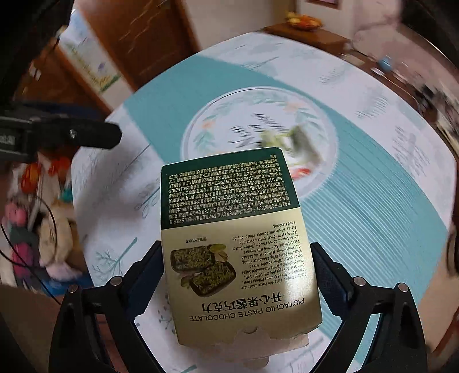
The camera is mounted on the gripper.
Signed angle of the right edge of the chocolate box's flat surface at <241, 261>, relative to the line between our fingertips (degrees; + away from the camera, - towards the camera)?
-1
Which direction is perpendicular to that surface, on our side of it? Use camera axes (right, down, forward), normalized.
[-0.05, -0.44, -0.90]
